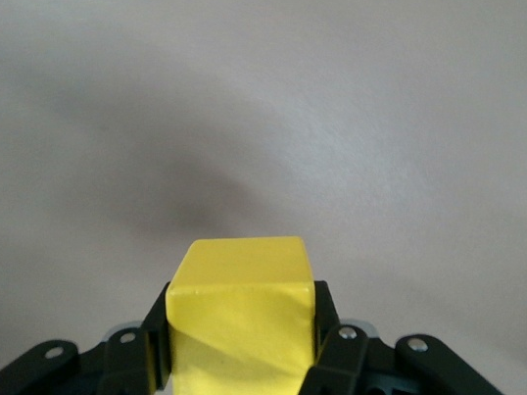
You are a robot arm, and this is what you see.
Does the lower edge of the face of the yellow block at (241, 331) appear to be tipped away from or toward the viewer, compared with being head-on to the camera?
away

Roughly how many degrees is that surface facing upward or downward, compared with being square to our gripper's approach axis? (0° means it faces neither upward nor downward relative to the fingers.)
3° up

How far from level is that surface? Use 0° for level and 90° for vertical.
2°

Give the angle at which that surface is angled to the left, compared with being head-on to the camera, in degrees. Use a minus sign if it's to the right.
4

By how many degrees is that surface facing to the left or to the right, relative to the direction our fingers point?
0°

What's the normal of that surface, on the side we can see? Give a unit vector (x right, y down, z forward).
[0.00, 0.16, -0.99]

